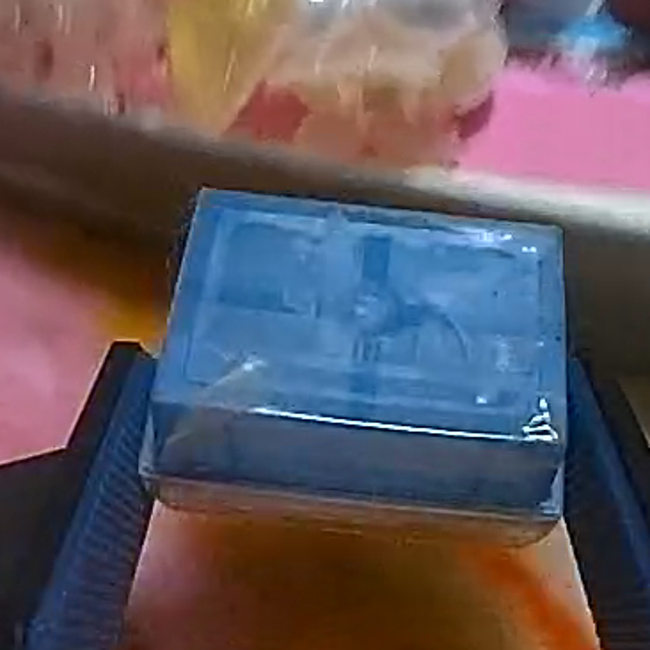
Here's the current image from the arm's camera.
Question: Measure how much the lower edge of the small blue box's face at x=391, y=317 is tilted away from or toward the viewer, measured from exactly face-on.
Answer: Toward the viewer by 35°.

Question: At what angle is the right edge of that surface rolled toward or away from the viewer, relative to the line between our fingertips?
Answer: Away from the viewer by 2°.

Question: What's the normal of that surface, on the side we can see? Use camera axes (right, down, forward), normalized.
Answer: (0.01, -0.56, -0.83)

